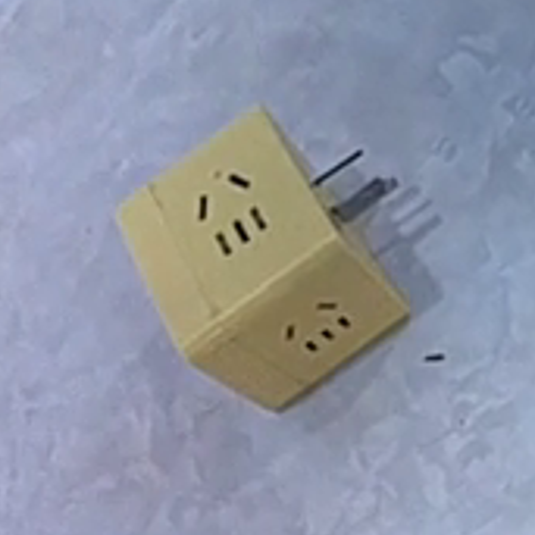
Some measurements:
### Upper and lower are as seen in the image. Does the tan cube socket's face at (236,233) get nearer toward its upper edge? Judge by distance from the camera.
no

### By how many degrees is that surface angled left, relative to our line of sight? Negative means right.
29

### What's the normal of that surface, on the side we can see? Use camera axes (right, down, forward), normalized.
[-0.43, -0.35, -0.84]

